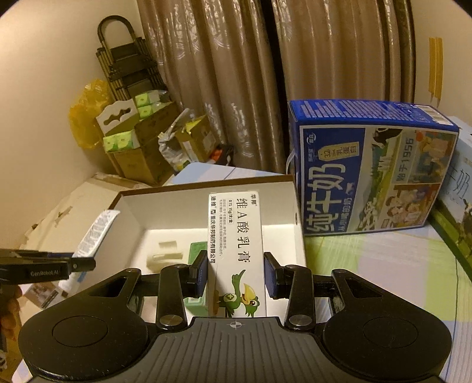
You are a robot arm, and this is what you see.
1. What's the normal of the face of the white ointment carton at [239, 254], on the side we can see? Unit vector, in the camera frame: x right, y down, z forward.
x=-0.05, y=-0.52, z=-0.85
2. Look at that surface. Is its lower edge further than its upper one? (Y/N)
N
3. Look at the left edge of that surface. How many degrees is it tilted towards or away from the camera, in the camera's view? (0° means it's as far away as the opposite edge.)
Away by 2°
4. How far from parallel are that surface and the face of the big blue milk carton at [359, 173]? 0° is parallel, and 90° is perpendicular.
71°
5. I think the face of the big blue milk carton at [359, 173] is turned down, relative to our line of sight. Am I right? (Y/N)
Y
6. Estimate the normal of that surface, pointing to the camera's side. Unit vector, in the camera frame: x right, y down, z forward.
x=-0.13, y=0.64, z=-0.76
